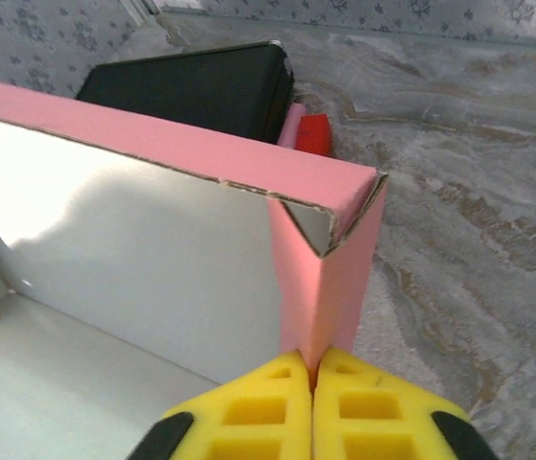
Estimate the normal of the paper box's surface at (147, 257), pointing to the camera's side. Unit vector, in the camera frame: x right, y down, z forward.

x=-0.46, y=0.55, z=-0.70

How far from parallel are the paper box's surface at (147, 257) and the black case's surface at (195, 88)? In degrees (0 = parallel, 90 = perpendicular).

60°

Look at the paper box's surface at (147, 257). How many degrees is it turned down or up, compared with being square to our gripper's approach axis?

down by 11°

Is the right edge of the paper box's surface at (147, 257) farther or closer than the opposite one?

closer

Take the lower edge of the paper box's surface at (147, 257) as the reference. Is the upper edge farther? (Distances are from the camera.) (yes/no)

no

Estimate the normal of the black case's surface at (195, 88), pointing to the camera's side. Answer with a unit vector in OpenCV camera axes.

x=-0.36, y=-0.45, z=-0.82

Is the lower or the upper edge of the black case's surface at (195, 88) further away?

upper

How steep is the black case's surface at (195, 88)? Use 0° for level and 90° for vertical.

0°

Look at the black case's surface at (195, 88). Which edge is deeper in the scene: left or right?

left

